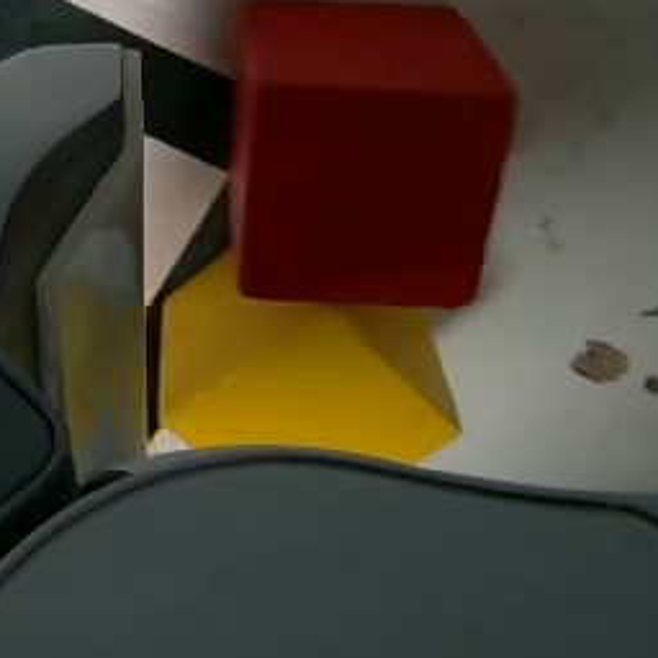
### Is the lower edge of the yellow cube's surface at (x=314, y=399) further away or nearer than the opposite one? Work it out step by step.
Normal (right, down, forward): (0.16, 0.42, -0.89)
Result: further away

